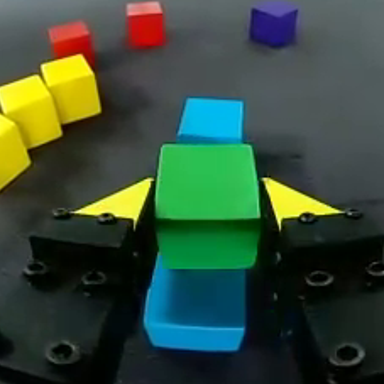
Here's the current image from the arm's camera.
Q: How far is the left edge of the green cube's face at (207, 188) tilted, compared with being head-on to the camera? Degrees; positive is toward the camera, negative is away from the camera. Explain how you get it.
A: Normal (right, down, forward): x=-0.03, y=-0.65, z=-0.76
Result: 0
